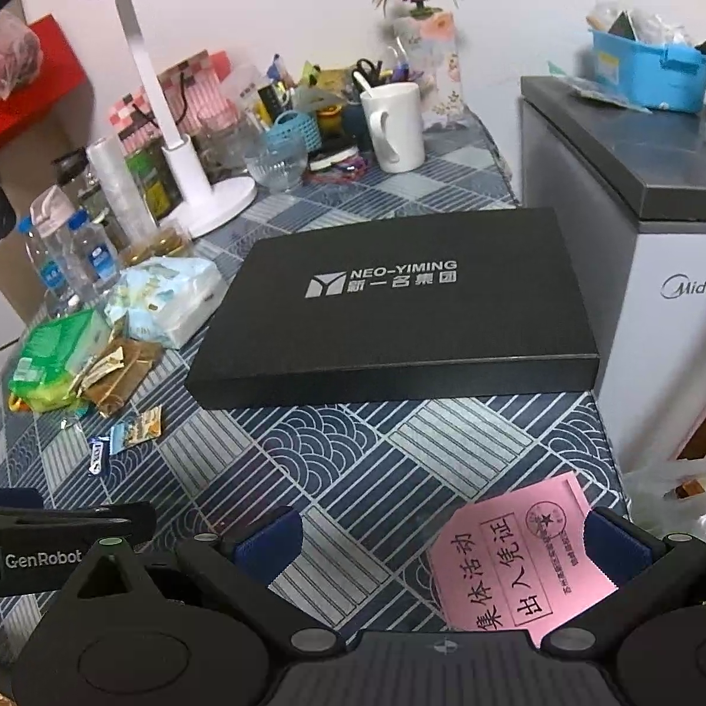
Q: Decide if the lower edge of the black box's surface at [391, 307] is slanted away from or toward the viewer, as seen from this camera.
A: Toward
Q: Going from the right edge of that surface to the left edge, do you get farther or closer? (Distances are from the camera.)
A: Farther
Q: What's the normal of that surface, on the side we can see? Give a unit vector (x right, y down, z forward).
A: x=-0.27, y=-0.66, z=-0.70
